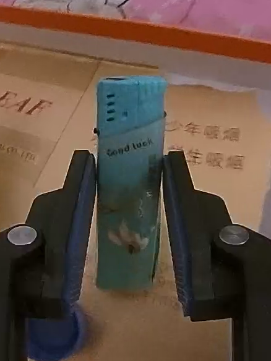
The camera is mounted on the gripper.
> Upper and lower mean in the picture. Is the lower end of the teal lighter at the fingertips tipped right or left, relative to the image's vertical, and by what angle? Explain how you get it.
Ends: lower x=126, y=289; upper x=131, y=75
Result: 2 deg left
